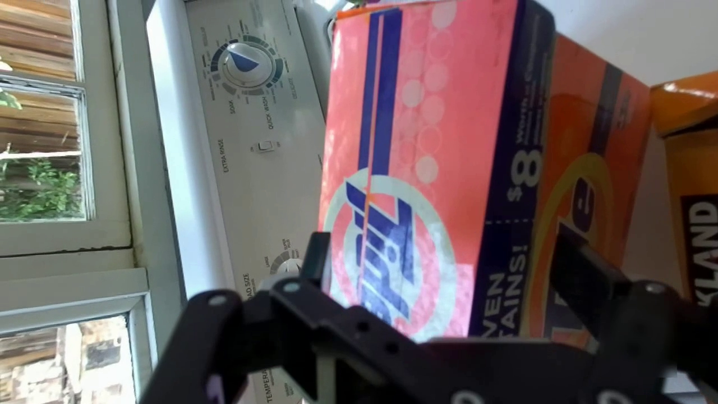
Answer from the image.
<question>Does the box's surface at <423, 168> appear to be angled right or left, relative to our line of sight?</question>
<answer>Left</answer>
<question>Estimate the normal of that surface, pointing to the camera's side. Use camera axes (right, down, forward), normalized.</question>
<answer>(-0.74, 0.05, -0.67)</answer>
